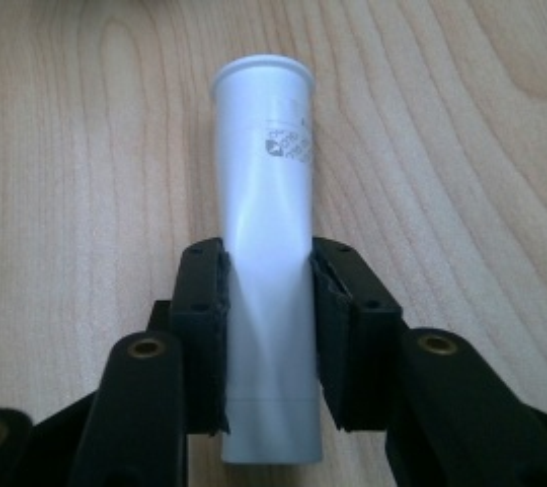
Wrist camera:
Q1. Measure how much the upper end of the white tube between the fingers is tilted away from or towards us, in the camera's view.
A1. 13° away.

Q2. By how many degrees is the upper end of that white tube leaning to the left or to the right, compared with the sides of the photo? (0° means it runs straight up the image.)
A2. 4° left.

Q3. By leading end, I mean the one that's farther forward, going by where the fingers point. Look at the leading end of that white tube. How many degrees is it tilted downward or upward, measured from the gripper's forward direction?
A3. 59° up.

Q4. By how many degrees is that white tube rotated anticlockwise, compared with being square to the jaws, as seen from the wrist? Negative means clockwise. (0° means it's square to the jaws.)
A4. 3

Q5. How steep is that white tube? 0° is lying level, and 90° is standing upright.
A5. 4°.

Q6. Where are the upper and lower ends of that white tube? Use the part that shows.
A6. x=254, y=55 and x=281, y=463

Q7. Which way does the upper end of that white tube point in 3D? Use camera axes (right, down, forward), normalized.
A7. [-0.07, -0.97, 0.21]

